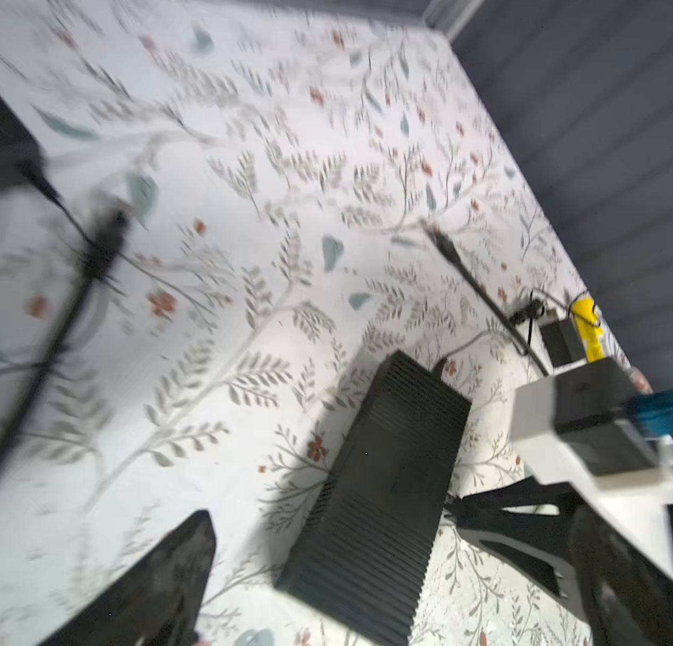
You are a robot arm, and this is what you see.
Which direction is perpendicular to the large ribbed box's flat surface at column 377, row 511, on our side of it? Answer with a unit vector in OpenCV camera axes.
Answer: (0.35, -0.44, -0.83)
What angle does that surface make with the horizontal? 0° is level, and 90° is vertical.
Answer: 10°
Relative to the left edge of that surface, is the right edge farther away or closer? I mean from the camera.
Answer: farther away
